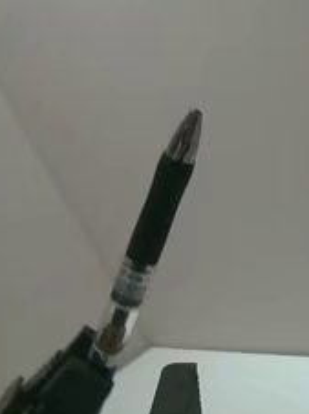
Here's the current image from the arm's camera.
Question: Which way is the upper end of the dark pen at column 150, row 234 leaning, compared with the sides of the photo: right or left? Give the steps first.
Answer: Ends: upper column 195, row 109; lower column 104, row 362
Result: Right

